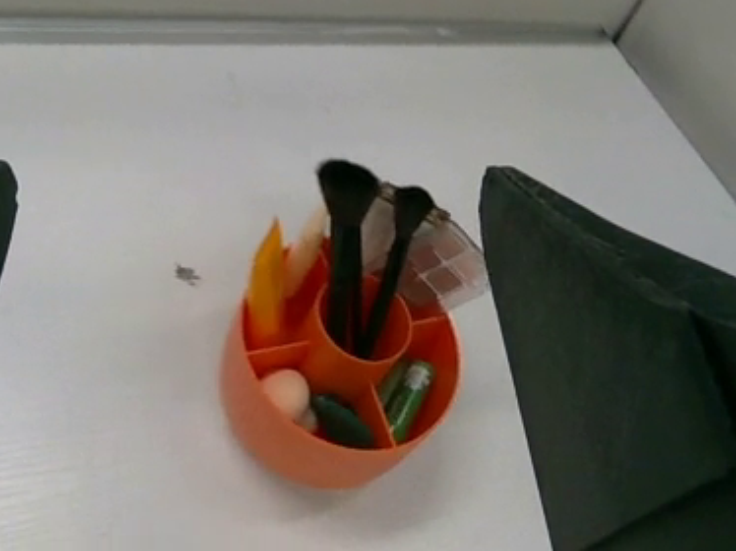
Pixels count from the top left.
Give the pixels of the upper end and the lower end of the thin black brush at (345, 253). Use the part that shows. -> (349, 160) and (340, 350)
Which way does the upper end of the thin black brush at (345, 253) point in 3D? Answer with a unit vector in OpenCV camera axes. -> x=0.06, y=-0.81, z=-0.58
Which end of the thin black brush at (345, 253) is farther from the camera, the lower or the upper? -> The lower end.
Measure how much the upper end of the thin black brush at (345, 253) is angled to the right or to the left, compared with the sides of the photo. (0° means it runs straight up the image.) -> 3 deg to the right.
